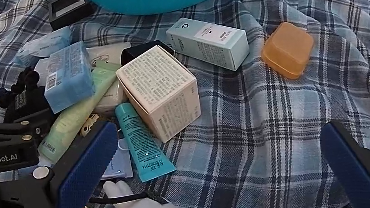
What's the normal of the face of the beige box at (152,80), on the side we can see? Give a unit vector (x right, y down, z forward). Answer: (-0.14, -0.53, -0.83)
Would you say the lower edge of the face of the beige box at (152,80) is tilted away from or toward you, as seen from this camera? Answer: toward
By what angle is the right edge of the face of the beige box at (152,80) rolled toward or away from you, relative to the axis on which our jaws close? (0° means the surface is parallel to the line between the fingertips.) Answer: toward by 2 deg
